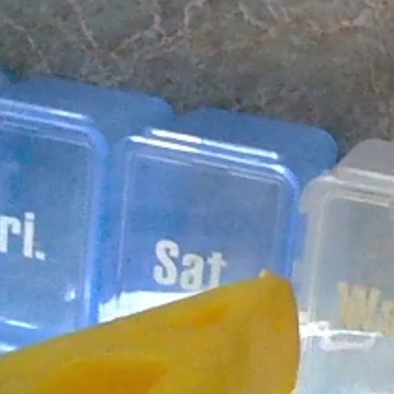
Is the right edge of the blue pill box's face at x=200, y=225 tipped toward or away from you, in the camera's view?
toward me
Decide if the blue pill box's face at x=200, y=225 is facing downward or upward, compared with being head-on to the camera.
downward
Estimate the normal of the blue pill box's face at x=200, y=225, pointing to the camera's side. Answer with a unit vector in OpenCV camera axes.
x=-0.47, y=0.33, z=-0.82
